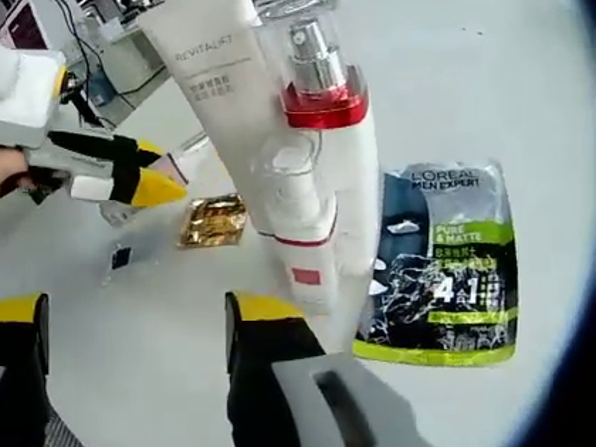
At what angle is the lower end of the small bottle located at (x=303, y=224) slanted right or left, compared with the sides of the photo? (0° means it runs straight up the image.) 14 degrees right
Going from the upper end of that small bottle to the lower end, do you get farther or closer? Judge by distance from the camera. Farther
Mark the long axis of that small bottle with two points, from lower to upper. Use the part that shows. (x=321, y=314) and (x=276, y=136)
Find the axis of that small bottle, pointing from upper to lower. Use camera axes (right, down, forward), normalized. (0.22, 0.71, 0.67)
